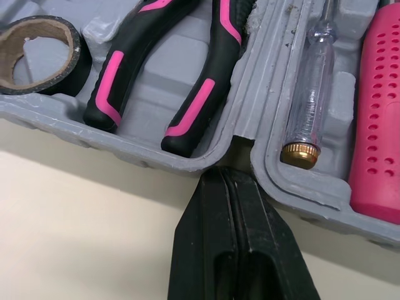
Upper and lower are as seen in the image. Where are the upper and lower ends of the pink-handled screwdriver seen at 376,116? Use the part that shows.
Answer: 382,1 and 370,219
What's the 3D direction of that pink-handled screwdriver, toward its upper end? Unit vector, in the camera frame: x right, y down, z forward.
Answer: x=0.29, y=-0.89, z=0.34
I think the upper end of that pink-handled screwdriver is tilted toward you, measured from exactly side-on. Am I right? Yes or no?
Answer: no
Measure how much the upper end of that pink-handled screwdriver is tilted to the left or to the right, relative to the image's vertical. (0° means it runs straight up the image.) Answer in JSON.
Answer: {"direction": "right", "degrees": 3}
